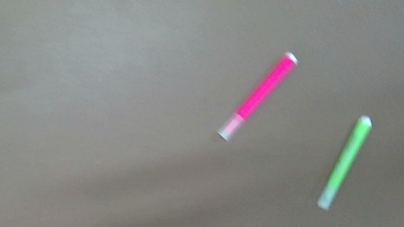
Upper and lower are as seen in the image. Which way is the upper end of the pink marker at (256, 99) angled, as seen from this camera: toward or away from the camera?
Away
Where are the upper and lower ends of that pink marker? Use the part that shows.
(294, 55) and (222, 137)
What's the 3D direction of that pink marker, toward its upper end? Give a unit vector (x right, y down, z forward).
(0.65, -0.76, 0.10)
